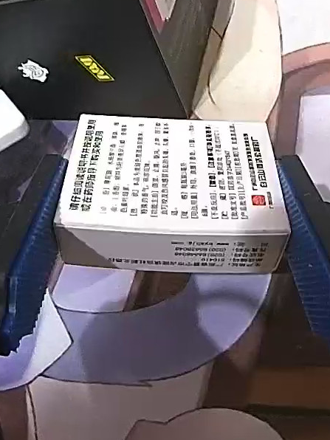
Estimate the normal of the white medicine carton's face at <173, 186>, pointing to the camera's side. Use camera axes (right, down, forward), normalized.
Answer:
x=0.05, y=-0.55, z=-0.83
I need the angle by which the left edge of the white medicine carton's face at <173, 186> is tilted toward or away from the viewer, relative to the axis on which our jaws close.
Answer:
3° toward the viewer
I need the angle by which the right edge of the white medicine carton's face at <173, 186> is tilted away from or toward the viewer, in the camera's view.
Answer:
4° away from the viewer
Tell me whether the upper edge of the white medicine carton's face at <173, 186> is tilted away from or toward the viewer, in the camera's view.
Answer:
away from the viewer
